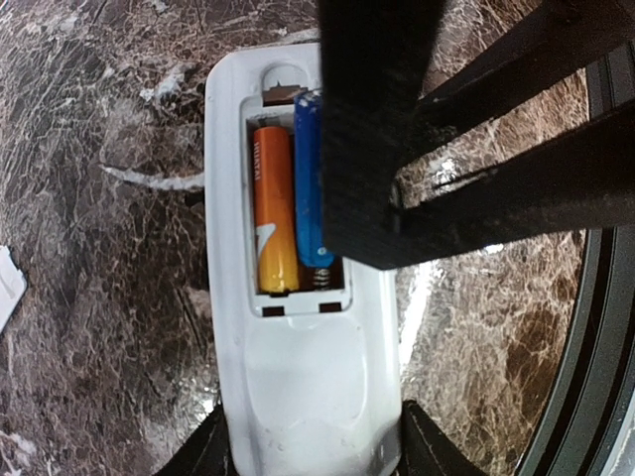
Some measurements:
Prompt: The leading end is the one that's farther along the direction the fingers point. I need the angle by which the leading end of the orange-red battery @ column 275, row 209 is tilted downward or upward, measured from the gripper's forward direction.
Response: Upward by 61 degrees

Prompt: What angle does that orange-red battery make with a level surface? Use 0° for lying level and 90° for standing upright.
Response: 1 degree

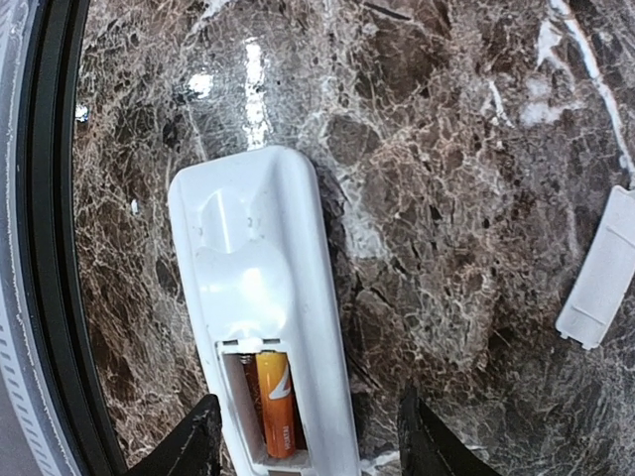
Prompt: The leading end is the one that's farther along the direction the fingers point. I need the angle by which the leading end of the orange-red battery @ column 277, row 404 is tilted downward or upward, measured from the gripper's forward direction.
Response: Upward by 71 degrees

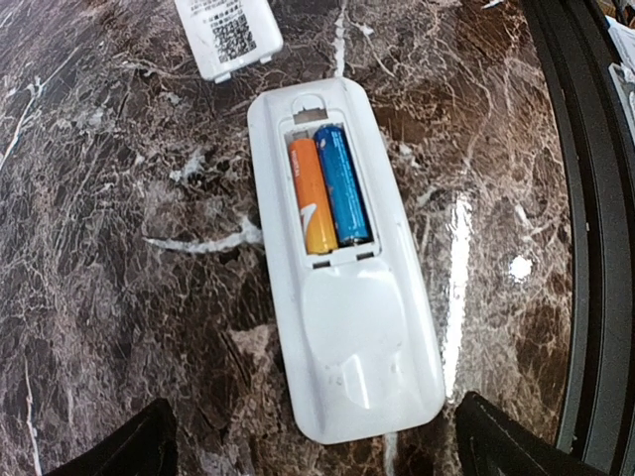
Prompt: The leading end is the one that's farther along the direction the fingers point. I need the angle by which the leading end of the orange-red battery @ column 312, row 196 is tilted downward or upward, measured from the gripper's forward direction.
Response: Upward by 49 degrees

